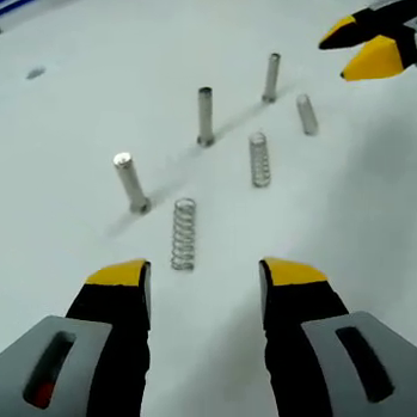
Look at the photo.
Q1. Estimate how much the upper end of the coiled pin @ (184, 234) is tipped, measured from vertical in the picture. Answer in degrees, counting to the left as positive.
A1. -2

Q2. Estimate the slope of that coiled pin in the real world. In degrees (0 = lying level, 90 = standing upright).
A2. 0 degrees.

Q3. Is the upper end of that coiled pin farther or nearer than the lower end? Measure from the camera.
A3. Farther.

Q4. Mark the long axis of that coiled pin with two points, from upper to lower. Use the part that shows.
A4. (185, 198) and (182, 270)

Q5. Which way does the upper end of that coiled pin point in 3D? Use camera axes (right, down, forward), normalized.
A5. [-0.01, -0.87, 0.49]

